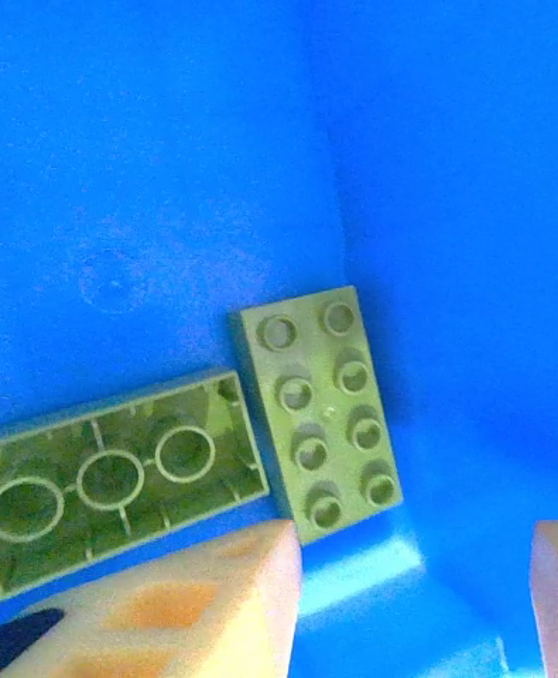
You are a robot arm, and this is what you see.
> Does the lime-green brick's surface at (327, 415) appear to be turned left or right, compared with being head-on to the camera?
right
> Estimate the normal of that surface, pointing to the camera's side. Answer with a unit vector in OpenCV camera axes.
[0.27, 0.01, -0.96]
